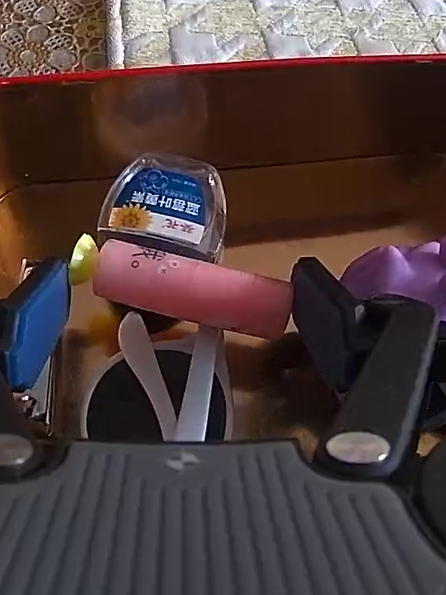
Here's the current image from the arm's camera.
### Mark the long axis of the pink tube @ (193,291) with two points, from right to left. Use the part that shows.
(290,317) and (96,263)

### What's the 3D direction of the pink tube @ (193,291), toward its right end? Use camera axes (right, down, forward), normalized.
x=0.96, y=0.27, z=-0.12

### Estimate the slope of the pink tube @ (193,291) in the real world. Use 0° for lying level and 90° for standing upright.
5°.

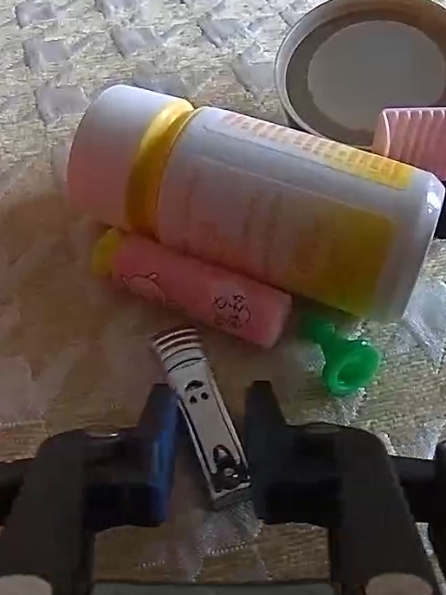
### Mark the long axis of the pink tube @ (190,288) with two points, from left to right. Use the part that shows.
(95,246) and (284,329)

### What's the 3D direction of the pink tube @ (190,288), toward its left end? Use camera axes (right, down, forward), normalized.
x=-0.88, y=-0.38, z=0.27

